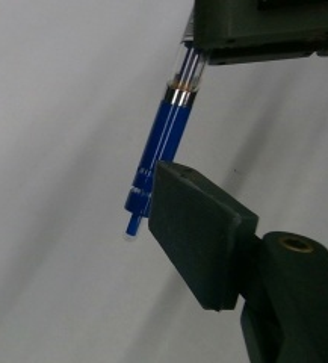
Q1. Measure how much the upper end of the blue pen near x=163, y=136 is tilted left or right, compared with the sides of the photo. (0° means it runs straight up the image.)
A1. 21 deg right

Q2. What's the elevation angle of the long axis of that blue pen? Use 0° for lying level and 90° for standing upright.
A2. 36 deg

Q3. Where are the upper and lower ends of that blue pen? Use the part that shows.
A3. x=207, y=20 and x=125, y=235

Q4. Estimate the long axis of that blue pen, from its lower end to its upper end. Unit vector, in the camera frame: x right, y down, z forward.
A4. (0.35, -0.93, -0.14)

